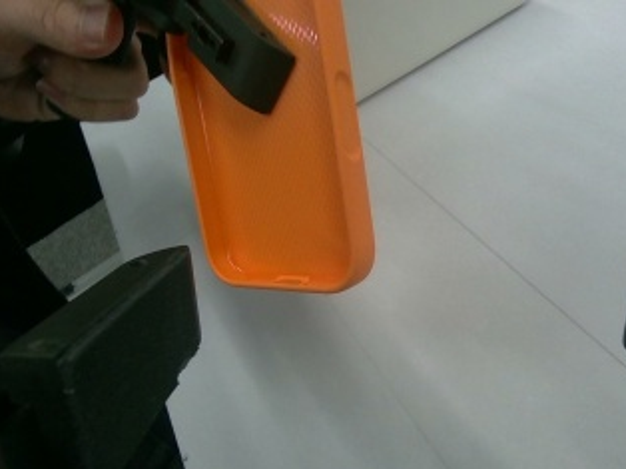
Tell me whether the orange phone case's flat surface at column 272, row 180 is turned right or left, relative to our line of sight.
left
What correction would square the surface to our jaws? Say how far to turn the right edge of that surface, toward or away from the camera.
turn it away from the camera by 33 degrees
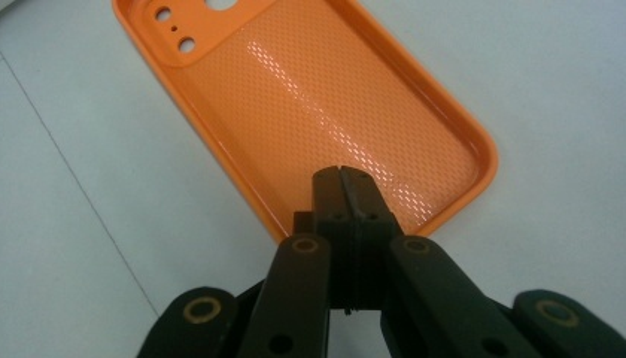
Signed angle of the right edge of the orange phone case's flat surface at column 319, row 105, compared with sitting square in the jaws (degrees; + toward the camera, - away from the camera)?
7
